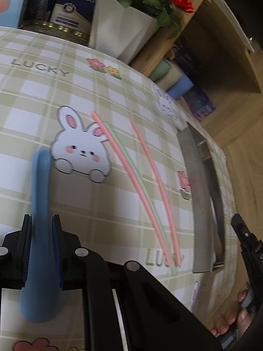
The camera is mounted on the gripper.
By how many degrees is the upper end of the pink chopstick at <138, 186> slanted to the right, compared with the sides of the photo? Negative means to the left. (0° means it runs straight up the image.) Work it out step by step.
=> Ends: upper <92, 112>; lower <169, 267>
Result: -27
